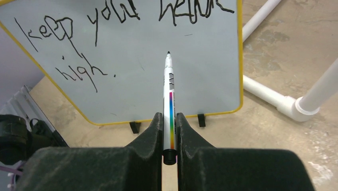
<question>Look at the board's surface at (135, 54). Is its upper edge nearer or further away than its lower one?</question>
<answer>Nearer</answer>
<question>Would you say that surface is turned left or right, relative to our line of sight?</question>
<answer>Left</answer>
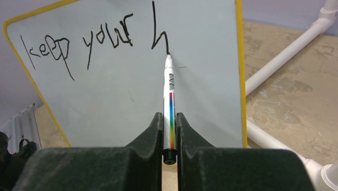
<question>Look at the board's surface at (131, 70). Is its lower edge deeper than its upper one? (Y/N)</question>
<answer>Y</answer>
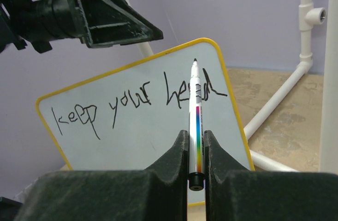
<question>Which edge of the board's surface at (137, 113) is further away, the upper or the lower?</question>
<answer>Lower</answer>
